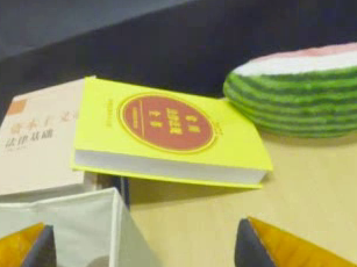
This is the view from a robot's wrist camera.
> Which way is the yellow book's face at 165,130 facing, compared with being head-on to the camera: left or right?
right
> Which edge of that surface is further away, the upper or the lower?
the upper edge
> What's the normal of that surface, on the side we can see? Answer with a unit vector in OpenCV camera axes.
x=0.31, y=-0.74, z=-0.60
